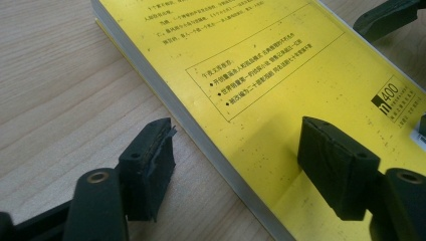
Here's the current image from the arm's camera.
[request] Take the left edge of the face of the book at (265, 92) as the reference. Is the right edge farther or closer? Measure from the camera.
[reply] farther
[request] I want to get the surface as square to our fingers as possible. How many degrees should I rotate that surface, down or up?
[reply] turn it 42° down
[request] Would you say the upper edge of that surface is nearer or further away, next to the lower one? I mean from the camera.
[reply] further away
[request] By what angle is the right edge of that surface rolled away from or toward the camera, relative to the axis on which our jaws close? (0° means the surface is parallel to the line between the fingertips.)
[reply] 15° away
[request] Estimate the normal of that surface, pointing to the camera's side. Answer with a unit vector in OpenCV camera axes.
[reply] (0.26, -0.39, -0.88)
